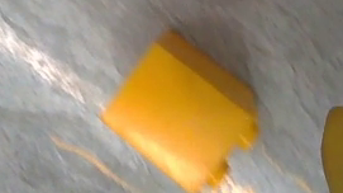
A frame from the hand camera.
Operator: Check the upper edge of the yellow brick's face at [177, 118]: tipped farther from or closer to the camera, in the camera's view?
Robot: Closer.
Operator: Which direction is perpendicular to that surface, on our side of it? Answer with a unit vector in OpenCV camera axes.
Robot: [-0.12, 0.25, -0.96]
